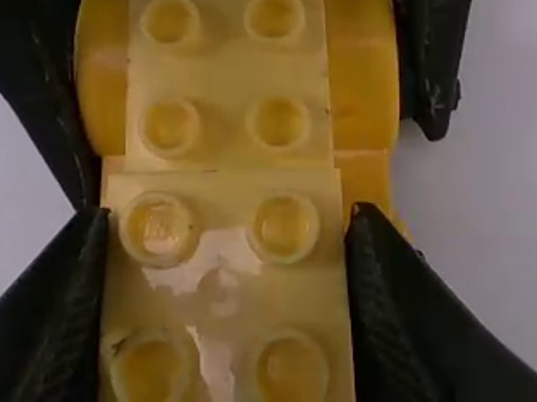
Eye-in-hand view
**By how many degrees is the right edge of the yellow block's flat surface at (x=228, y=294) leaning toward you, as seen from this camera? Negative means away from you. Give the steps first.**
Normal (right, down, forward): (-0.06, -0.10, -0.99)
Result: 7

